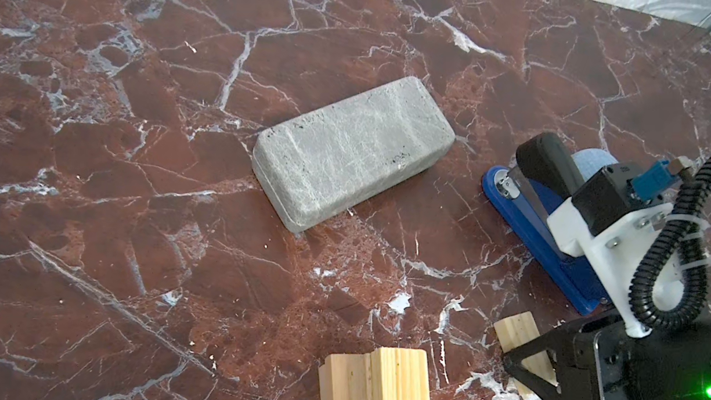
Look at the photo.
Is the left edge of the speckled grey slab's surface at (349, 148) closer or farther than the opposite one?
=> closer
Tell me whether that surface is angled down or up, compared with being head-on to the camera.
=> up
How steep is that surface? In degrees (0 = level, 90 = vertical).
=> 1 degree
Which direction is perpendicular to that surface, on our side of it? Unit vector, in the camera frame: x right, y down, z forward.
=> [0.37, -0.52, -0.77]
